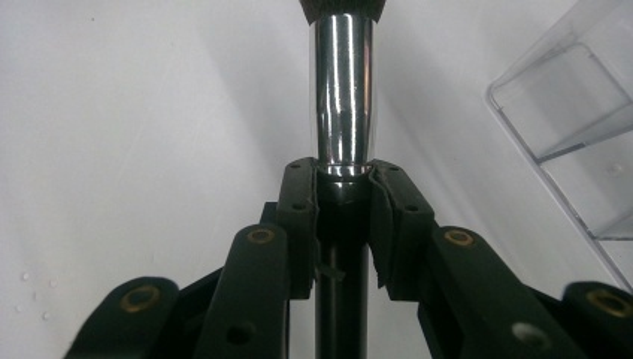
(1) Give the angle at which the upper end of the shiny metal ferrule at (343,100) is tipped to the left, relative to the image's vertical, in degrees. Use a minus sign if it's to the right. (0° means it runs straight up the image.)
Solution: 2
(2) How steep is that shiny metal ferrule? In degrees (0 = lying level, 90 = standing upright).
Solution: 15 degrees
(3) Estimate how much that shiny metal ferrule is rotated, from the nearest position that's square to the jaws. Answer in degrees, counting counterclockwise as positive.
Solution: 3
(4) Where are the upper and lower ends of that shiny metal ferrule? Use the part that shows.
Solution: (339,14) and (346,177)
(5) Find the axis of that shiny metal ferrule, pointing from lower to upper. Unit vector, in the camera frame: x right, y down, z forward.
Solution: (-0.05, -0.99, -0.12)
